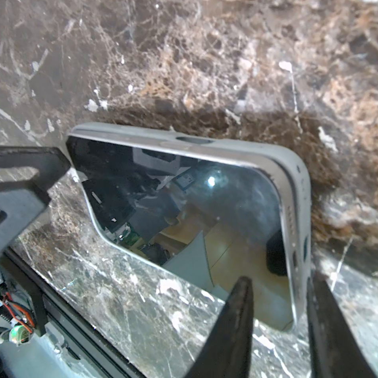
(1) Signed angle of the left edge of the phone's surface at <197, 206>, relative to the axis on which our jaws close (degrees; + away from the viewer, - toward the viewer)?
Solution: 29
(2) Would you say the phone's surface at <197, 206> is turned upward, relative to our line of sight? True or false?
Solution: false
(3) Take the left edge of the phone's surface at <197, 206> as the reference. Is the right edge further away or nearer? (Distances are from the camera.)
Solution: nearer
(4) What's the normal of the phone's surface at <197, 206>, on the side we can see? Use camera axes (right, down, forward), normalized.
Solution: [-0.71, 0.41, -0.58]
